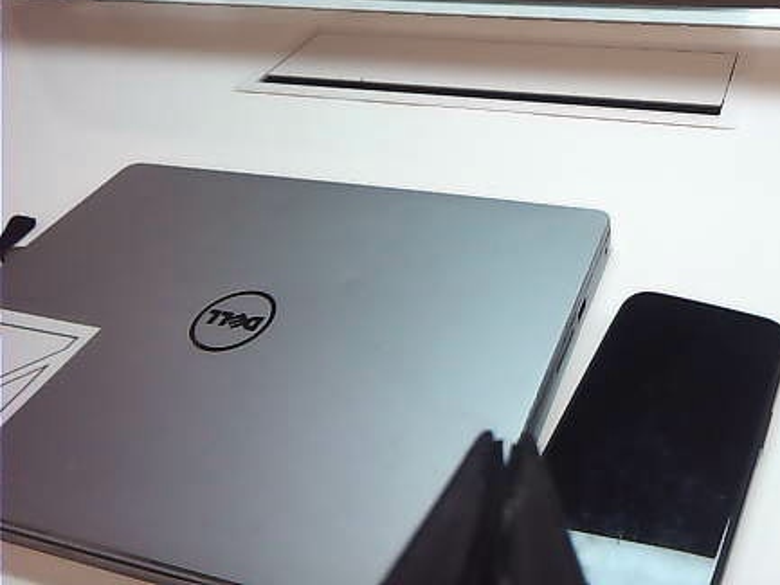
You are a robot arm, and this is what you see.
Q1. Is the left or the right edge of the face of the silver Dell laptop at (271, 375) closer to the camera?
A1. The right edge.

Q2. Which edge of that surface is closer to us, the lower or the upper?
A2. The lower edge.

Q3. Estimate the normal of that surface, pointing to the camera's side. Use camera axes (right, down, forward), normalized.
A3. (-0.22, -0.73, -0.64)

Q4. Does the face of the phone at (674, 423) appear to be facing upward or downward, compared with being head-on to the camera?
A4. Upward.

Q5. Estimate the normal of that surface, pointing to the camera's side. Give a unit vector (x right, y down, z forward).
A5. (-0.21, -0.74, -0.63)

